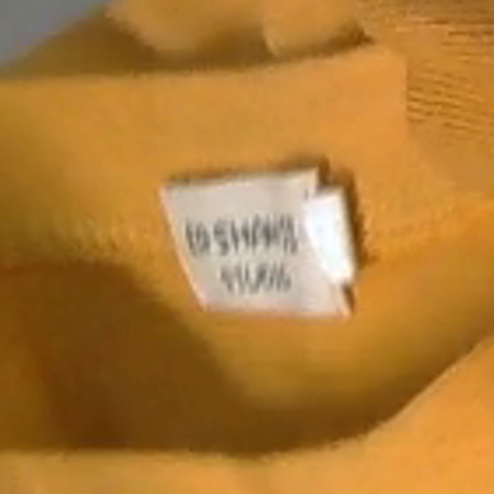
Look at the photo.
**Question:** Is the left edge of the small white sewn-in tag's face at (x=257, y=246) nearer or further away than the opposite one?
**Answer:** further away

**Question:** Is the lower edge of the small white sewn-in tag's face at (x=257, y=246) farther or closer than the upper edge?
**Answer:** farther

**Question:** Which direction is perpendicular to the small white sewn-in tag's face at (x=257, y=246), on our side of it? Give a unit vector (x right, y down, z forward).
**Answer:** x=-0.66, y=0.37, z=-0.65

